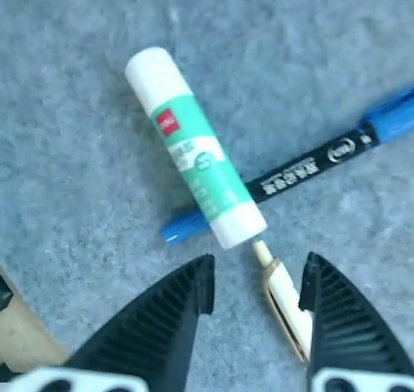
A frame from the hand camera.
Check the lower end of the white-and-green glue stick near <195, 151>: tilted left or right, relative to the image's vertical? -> right
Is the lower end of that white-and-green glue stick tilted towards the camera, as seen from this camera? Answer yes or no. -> yes
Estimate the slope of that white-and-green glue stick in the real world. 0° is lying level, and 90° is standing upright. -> 8 degrees
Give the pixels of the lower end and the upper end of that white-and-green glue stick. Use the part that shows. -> <244, 241> and <141, 51>
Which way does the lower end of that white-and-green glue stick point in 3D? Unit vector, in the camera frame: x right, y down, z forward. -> x=0.47, y=0.88, z=-0.10
